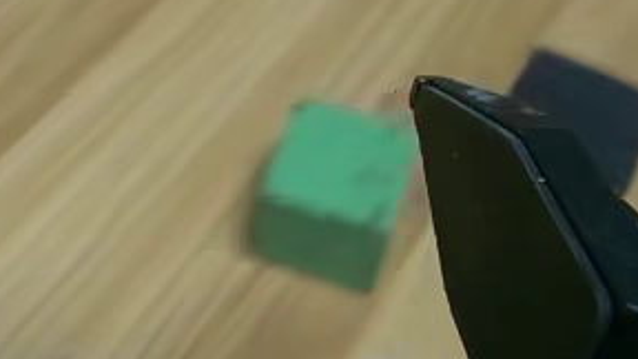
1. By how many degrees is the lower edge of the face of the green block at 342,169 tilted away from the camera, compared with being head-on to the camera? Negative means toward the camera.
-36
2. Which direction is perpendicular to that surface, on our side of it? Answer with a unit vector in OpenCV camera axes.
x=0.08, y=-0.58, z=-0.81
